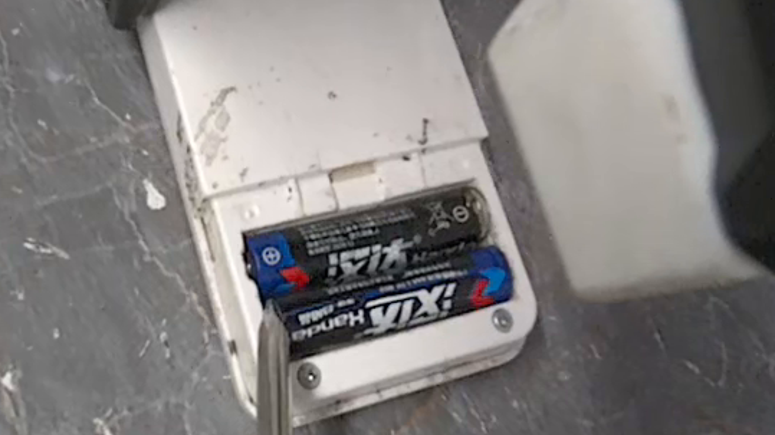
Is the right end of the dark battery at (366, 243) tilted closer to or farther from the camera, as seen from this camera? Farther
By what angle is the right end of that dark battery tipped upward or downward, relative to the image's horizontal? Up by 15°
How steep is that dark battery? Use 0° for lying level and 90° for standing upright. 2°
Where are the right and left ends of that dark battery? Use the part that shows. (485, 211) and (250, 274)
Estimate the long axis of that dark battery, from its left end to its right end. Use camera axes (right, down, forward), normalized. (0.90, -0.22, 0.39)
